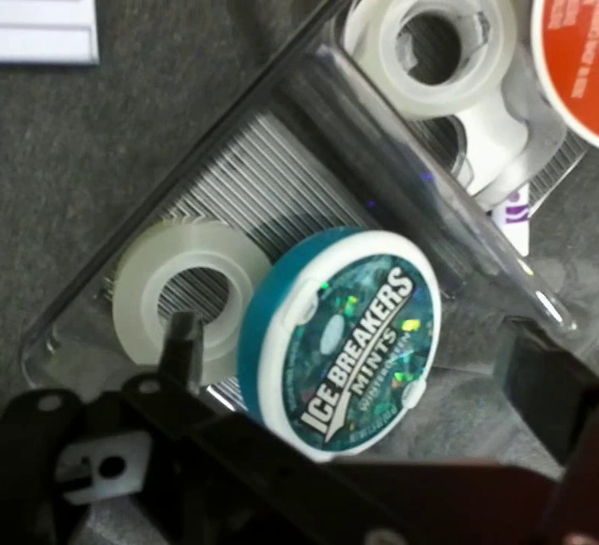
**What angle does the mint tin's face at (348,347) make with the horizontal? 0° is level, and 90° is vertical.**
16 deg

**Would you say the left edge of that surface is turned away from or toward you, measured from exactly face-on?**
Toward

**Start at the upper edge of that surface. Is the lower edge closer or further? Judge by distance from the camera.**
Further

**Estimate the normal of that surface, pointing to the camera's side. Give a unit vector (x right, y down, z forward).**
x=0.54, y=0.19, z=-0.82

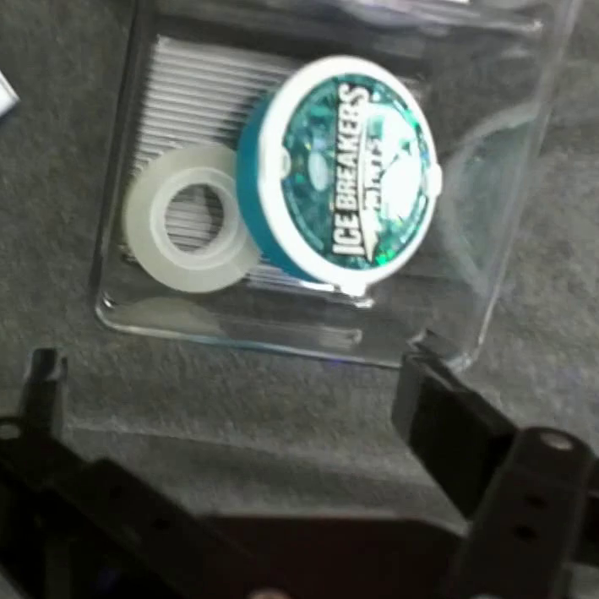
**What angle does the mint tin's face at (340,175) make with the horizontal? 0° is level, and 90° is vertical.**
18 deg

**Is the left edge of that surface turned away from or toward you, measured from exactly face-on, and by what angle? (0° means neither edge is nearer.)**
38 deg toward

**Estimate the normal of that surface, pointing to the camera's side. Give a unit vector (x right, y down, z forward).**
x=0.56, y=-0.01, z=-0.83

